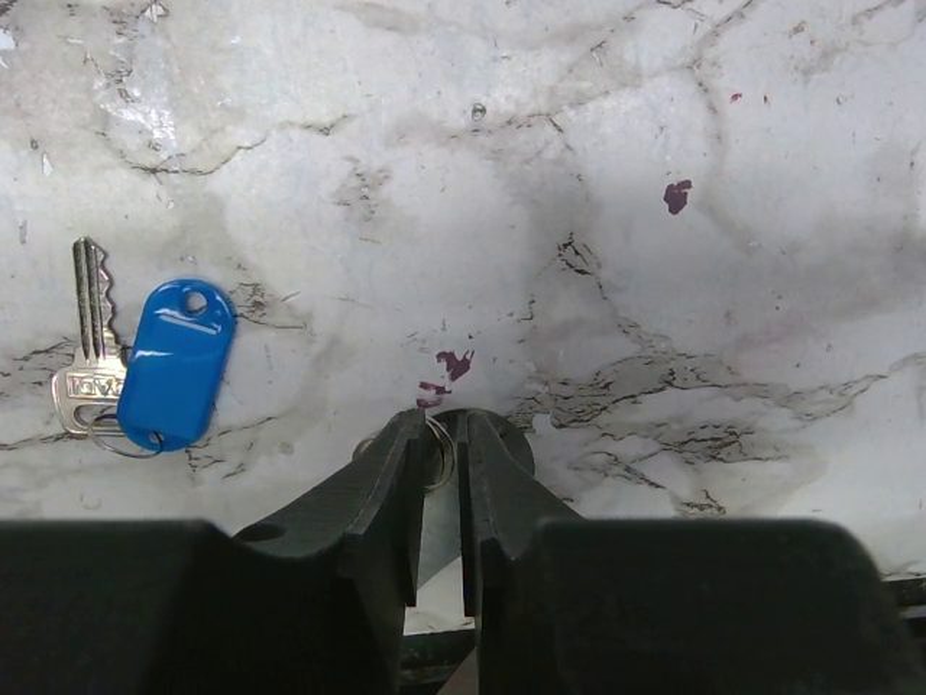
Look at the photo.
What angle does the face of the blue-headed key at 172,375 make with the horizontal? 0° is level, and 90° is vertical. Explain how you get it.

Normal (right, down, forward): [0.18, 0.22, -0.96]
Up: [0.13, 0.26, -0.96]
Result: 3 degrees.

